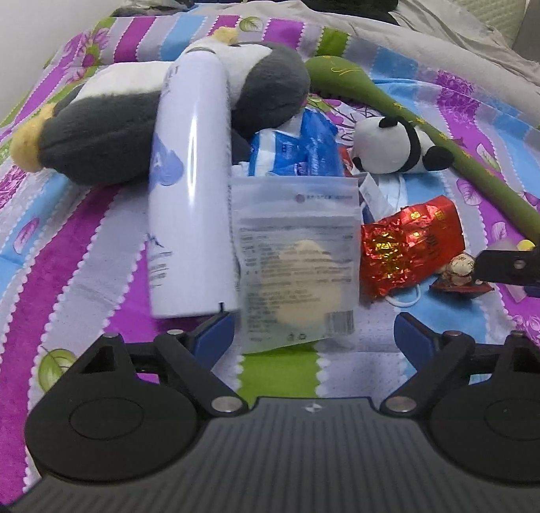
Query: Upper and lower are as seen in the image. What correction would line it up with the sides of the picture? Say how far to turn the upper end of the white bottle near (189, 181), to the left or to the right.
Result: Turn it 1° to the left.
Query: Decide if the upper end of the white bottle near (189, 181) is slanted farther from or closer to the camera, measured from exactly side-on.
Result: Farther from the camera.
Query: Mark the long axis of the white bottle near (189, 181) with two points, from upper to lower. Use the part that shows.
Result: (199, 48) and (197, 316)
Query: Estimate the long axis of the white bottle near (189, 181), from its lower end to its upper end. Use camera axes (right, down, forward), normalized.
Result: (-0.12, -0.97, 0.20)
